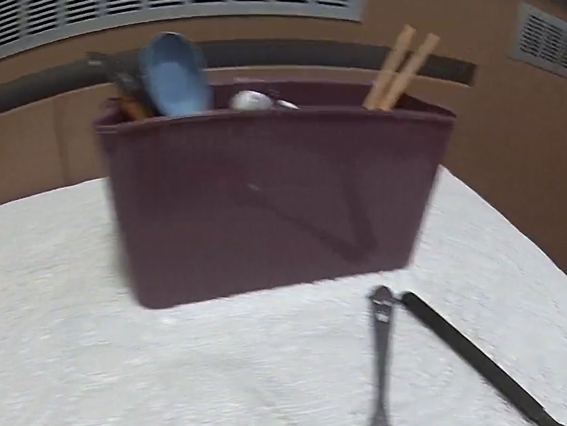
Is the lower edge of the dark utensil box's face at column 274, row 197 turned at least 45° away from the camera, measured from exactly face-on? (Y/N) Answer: N
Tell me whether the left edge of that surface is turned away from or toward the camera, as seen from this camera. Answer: toward
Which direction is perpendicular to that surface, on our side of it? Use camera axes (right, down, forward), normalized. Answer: (0.27, 0.49, -0.83)
